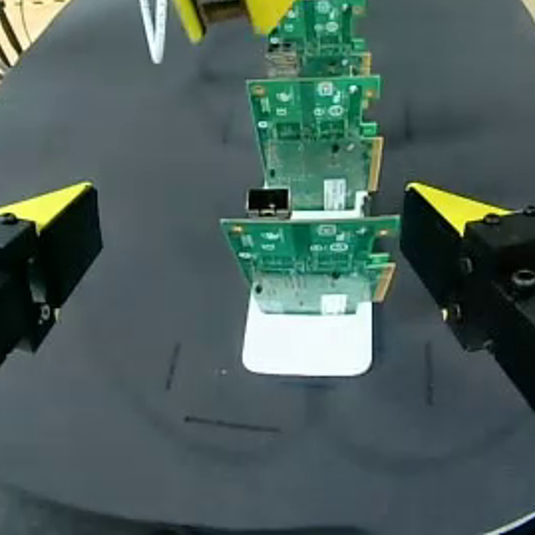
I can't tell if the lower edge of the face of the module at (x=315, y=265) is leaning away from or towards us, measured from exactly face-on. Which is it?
Away.

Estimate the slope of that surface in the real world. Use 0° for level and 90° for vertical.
90°.

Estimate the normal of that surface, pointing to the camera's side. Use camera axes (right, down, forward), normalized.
(-0.09, 0.92, -0.39)

